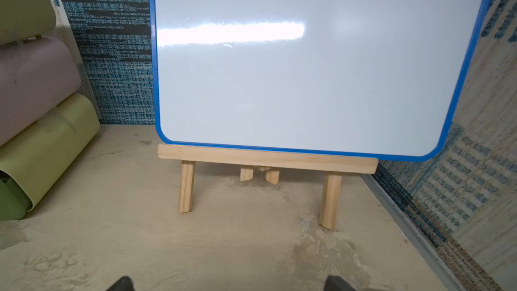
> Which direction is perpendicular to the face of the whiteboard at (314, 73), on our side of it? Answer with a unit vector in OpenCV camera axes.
[0.06, 0.14, -0.99]
